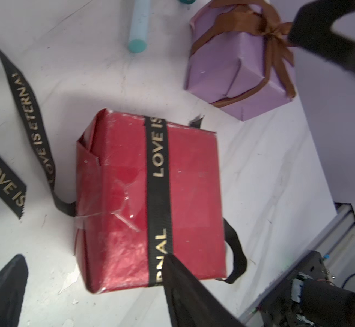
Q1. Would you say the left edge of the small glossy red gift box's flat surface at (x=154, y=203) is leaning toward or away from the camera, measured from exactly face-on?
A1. Toward.

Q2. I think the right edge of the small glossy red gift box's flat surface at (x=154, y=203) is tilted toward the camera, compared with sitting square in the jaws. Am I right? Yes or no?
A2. No.

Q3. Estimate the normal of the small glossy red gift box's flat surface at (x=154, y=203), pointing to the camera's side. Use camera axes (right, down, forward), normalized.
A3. (0.68, -0.15, -0.71)

